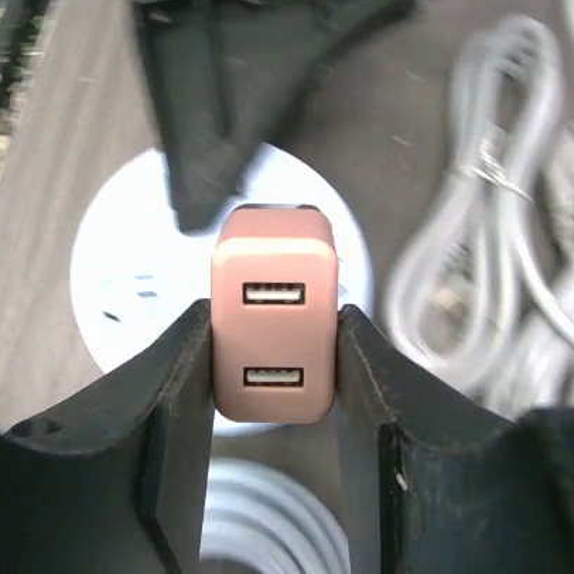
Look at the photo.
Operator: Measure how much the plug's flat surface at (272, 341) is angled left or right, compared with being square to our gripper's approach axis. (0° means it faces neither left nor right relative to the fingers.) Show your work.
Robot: Normal (right, down, forward): x=-0.02, y=0.32, z=-0.95
Fingers: x=-0.01, y=-0.81, z=0.58
Result: 2 degrees left
